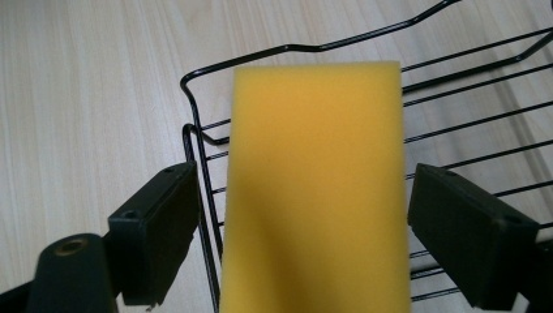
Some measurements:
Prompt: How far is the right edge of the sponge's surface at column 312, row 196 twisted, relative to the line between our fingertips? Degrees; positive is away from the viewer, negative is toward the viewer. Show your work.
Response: Normal (right, down, forward): x=-0.09, y=-0.22, z=-0.97
Line between the fingertips: x=1.00, y=0.01, z=0.01
Result: -6

